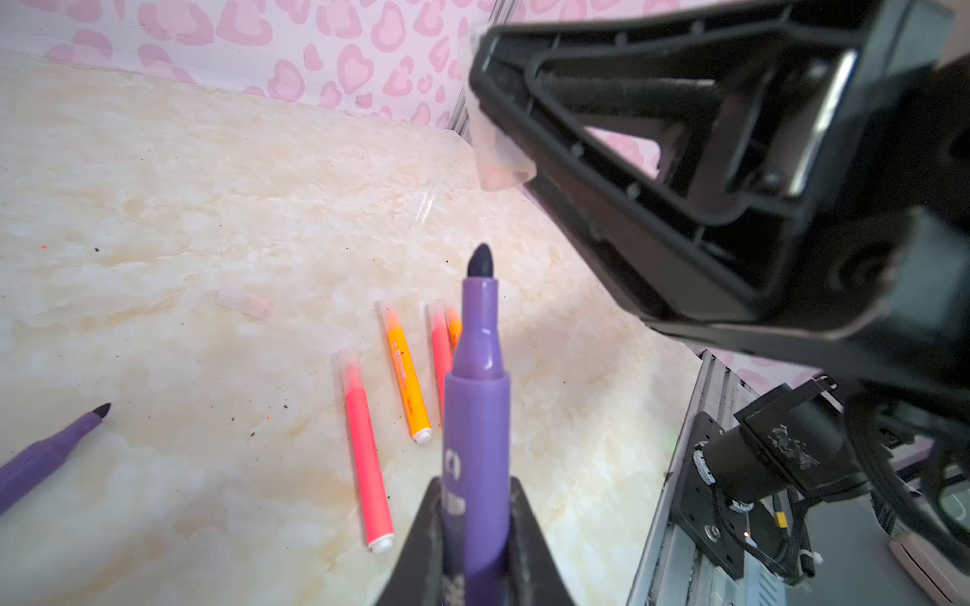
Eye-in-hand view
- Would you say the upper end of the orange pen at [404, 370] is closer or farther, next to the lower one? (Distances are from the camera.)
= Farther
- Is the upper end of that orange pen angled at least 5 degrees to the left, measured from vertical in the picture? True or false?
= True
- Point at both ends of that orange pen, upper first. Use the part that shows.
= [386, 300] and [424, 442]
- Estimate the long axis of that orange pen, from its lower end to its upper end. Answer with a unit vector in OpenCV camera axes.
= (-0.38, -0.72, 0.58)
